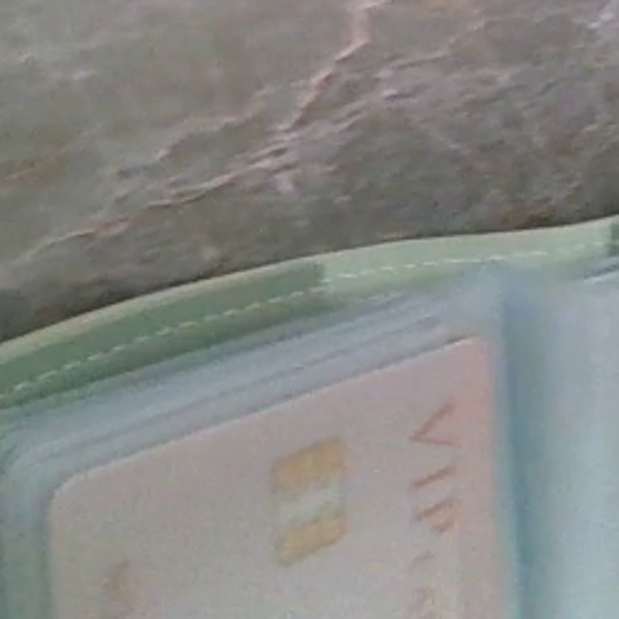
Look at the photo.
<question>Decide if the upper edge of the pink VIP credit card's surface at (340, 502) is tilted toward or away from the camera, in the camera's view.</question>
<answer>Toward.</answer>
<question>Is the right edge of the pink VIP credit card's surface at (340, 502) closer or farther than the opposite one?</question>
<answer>Farther.</answer>
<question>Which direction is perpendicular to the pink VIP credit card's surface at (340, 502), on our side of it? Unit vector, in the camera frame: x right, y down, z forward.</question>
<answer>x=0.54, y=0.20, z=-0.82</answer>
